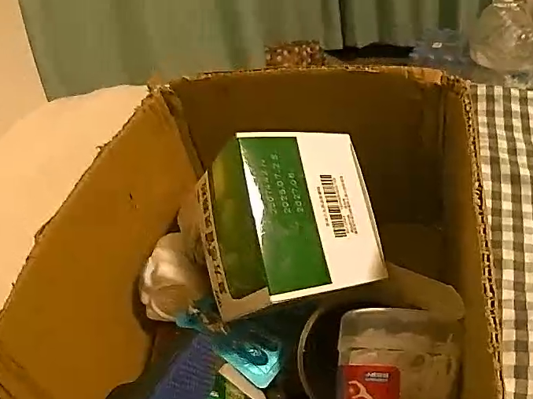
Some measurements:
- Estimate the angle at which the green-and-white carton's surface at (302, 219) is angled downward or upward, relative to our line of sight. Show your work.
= Normal (right, down, forward): (0.36, -0.33, -0.87)
Result: upward by 19 degrees
